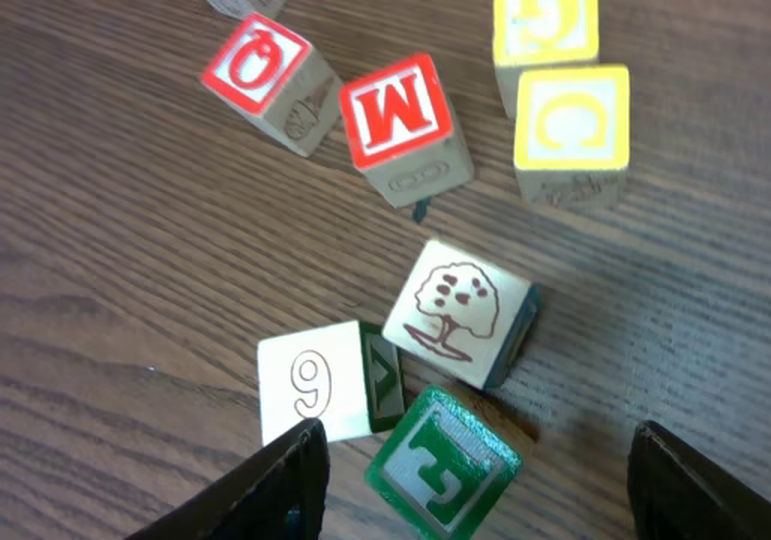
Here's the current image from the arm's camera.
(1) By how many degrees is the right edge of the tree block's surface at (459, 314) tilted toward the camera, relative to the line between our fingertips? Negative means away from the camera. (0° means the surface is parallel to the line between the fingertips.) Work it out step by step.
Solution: Normal (right, down, forward): x=-0.37, y=-0.20, z=-0.91
Line between the fingertips: x=0.98, y=0.01, z=-0.19
Result: 11
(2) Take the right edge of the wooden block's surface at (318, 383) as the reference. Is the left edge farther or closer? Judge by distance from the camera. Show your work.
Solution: Normal (right, down, forward): x=-0.36, y=-0.20, z=-0.91
Result: Farther
